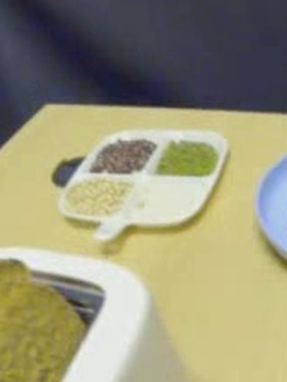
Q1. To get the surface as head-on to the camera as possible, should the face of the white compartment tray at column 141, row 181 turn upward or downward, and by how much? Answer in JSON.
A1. {"turn": "down", "degrees": 52}

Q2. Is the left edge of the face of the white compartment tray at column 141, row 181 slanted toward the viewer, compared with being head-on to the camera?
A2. No.

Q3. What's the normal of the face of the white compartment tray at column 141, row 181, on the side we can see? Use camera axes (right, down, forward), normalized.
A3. x=-0.21, y=-0.75, z=-0.62

